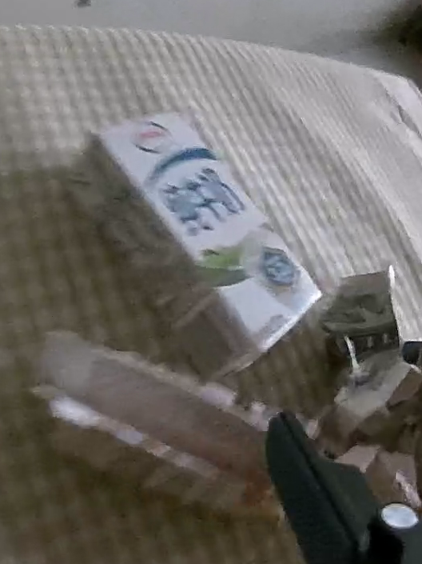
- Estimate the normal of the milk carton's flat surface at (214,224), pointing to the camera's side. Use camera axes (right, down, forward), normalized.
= [0.51, -0.45, -0.74]
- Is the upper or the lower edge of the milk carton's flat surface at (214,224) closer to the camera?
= the lower edge
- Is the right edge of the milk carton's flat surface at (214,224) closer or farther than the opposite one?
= farther
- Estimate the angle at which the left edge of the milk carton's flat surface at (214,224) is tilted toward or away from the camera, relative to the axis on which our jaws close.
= 21 deg toward the camera
